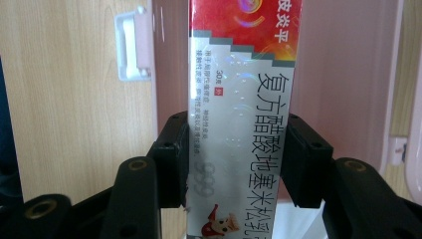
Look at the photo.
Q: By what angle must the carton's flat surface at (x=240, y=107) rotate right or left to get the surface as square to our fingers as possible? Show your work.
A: Normal (right, down, forward): (-0.07, 0.24, -0.97)
Fingers: (-0.01, -0.31, 0.95)
Result: Turn it 4 deg right.
